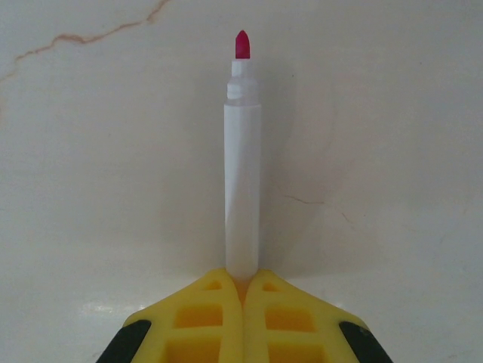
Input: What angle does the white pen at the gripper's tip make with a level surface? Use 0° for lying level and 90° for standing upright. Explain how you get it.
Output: Ends: upper (242, 30); lower (242, 280)
Axis, lower to upper (right, down, forward): [0.00, -0.97, -0.23]
Up: [-0.01, 0.25, -0.97]
Result: 1°
